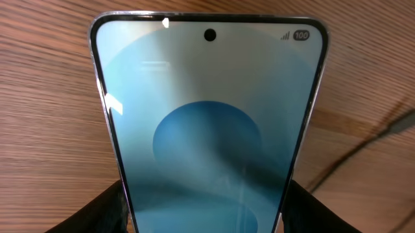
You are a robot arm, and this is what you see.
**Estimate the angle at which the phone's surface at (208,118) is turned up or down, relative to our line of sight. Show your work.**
Normal (right, down, forward): [0.03, 0.43, -0.90]
Result: down by 26 degrees

